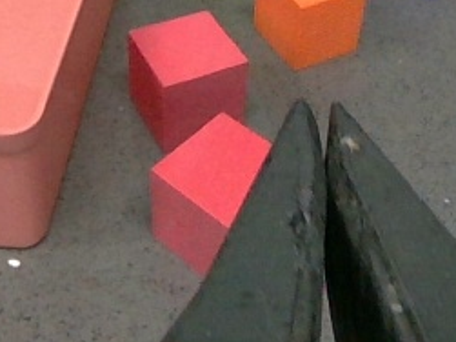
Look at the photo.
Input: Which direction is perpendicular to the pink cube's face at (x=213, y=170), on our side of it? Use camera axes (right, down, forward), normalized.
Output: [0.05, -0.66, -0.75]
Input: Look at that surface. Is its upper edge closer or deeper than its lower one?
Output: deeper
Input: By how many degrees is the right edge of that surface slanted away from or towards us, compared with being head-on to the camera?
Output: away by 3 degrees
